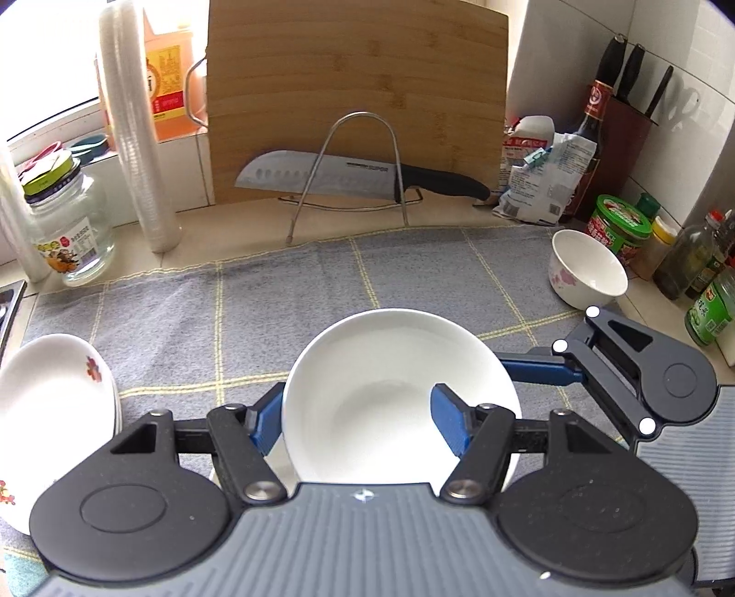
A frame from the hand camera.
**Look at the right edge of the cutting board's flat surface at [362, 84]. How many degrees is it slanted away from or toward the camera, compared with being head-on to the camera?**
16° away from the camera.

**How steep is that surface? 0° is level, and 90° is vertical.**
71°.

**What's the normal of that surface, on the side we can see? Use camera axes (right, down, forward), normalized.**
x=0.29, y=0.48, z=-0.82

